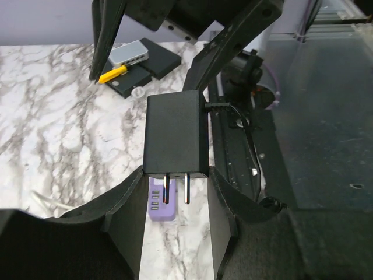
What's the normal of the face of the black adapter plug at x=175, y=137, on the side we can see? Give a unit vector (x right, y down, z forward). [-0.27, -0.26, -0.93]
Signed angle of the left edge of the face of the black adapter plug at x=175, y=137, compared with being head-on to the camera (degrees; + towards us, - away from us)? -19
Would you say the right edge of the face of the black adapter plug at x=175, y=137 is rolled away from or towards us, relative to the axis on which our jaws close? towards
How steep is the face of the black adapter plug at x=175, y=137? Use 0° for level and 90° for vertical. 24°
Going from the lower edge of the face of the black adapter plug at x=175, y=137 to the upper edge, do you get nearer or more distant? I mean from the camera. more distant
